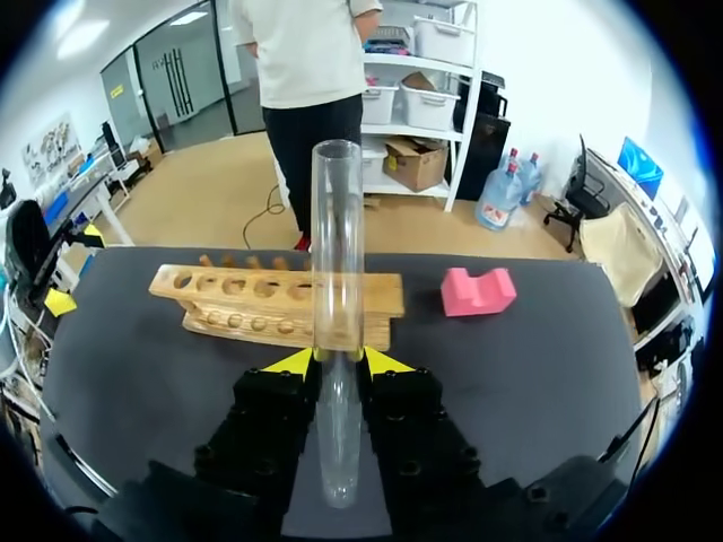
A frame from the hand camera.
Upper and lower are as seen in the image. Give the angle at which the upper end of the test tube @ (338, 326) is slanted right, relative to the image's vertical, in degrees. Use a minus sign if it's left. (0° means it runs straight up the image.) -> 0
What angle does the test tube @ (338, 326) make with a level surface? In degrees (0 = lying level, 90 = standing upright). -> 29 degrees.
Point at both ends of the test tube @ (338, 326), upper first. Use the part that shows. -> (341, 140) and (339, 507)
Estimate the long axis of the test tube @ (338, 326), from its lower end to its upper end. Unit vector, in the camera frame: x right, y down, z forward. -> [0.00, -0.99, 0.15]
